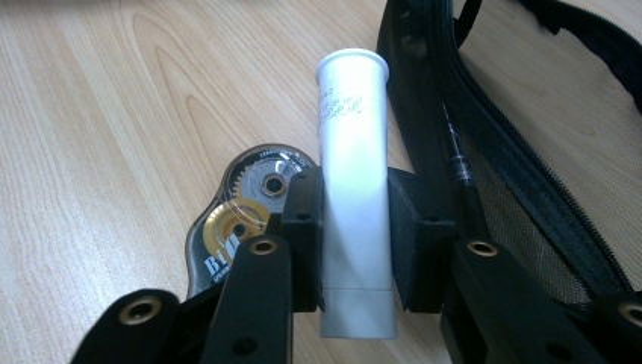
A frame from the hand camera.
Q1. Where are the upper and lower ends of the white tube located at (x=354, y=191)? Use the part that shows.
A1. (x=347, y=49) and (x=361, y=337)

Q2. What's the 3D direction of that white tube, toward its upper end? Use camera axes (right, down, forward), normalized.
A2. [-0.02, -0.95, 0.30]

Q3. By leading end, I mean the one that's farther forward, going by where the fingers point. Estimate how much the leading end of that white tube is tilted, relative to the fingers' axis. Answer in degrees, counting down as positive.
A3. -55

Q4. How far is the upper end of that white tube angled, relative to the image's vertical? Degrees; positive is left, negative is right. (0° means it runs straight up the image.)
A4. 3

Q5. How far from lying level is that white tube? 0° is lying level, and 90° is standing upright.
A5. 13 degrees.

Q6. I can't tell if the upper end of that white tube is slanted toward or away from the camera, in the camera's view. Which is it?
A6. Away.

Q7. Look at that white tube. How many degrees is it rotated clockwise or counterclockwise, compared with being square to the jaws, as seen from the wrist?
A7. Counterclockwise by 1 degree.

